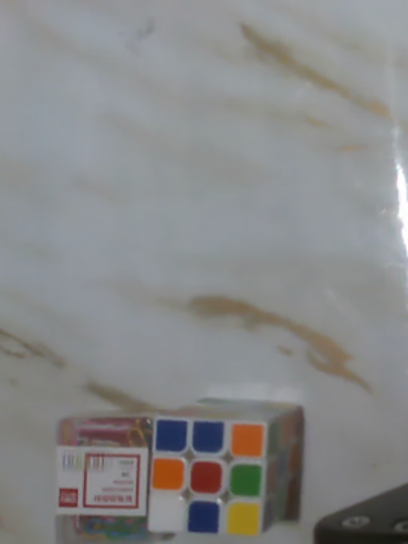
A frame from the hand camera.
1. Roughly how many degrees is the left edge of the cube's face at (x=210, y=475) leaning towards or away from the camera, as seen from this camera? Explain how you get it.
Normal (right, down, forward): [-0.38, -0.02, -0.92]
Result: 22° away.
